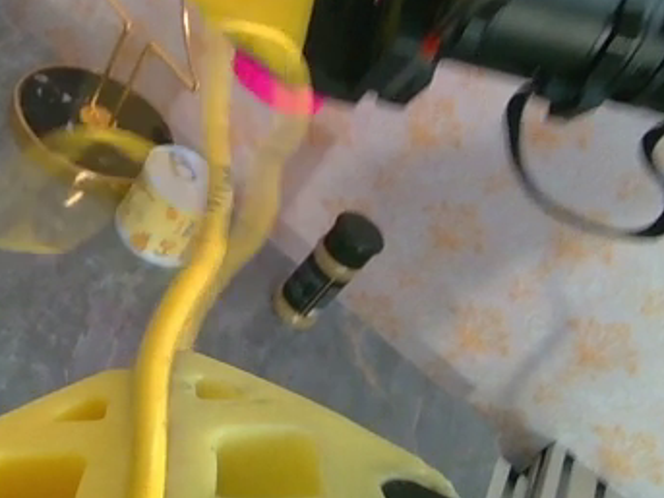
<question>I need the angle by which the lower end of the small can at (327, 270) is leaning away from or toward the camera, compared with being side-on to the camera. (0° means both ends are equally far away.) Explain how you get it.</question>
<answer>Ends: lower (282, 318); upper (371, 221)
Axis, upper to lower (right, down, forward): x=-0.55, y=0.61, z=0.56
Result: 36 degrees away from the camera</answer>
